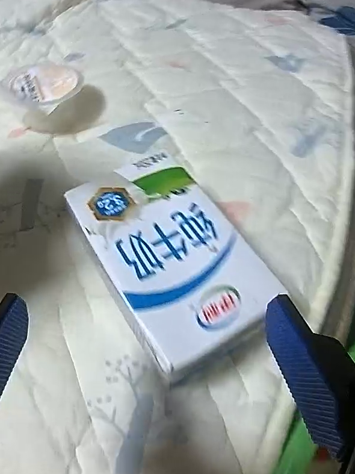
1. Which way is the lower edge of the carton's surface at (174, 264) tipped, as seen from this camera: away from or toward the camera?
Toward the camera.
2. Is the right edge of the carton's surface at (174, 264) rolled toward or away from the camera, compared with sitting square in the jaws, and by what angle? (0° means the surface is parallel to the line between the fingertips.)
Toward the camera by 3 degrees.
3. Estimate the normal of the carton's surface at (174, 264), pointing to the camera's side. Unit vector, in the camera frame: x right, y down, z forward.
[0.02, -0.54, -0.84]
